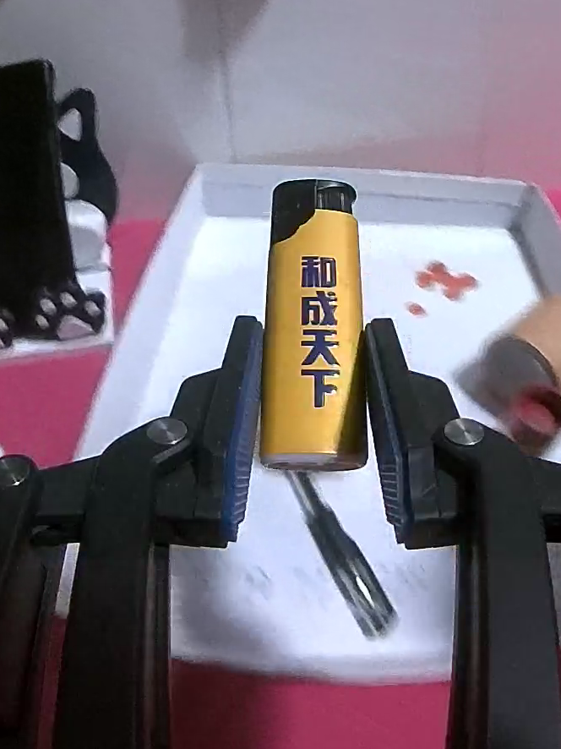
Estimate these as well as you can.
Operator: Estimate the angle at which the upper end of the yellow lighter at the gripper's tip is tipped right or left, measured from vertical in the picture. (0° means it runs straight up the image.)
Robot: 2 degrees right
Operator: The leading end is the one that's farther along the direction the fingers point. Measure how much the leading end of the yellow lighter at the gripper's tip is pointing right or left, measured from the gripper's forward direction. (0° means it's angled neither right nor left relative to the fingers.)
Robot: 3 degrees right
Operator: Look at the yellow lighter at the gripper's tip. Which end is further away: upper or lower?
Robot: upper
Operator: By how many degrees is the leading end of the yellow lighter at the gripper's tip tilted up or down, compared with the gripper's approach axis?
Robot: 37 degrees up
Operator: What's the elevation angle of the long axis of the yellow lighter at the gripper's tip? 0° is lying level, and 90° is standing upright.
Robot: 16 degrees
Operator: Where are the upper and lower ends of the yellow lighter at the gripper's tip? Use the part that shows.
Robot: (319, 179) and (307, 469)
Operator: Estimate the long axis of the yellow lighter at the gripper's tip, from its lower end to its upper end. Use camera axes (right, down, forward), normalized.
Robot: [0.07, -0.94, 0.35]
